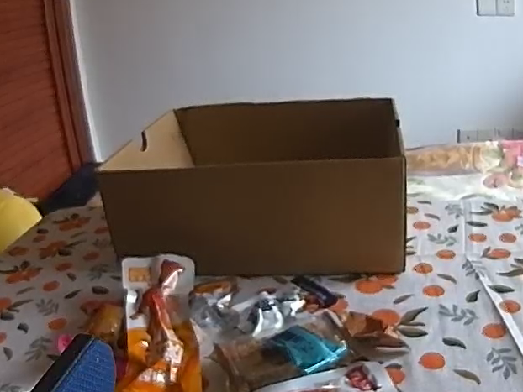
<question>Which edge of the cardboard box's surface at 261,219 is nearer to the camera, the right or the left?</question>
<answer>the right edge</answer>
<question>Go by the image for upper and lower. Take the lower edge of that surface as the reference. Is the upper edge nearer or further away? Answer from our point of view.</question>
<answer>nearer</answer>
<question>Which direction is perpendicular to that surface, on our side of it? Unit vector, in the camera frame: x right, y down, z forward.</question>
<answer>[-0.17, 0.45, -0.88]</answer>
